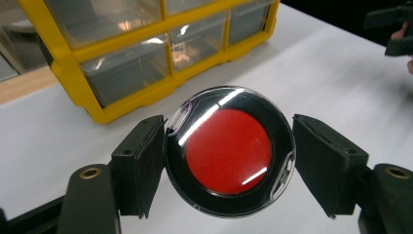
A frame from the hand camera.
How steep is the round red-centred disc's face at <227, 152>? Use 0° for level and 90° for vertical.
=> 21 deg
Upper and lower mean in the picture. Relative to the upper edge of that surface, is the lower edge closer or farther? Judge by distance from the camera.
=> closer
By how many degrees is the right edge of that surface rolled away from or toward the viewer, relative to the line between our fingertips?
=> 1 deg away from the viewer
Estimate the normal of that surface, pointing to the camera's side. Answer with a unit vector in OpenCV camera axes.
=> (0.01, -0.32, -0.95)
